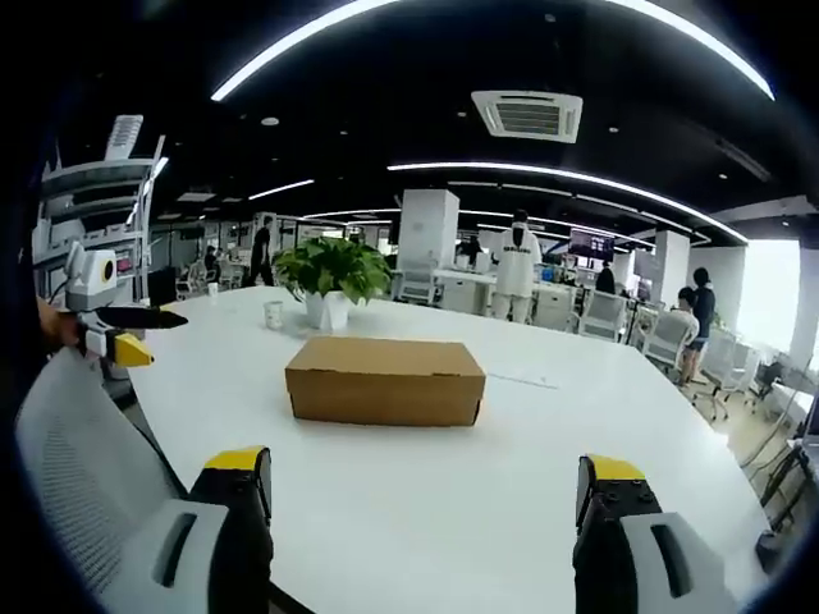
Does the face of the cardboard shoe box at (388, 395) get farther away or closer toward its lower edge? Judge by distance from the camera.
Farther away
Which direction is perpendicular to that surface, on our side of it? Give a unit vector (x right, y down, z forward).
(0.04, 0.22, -0.97)
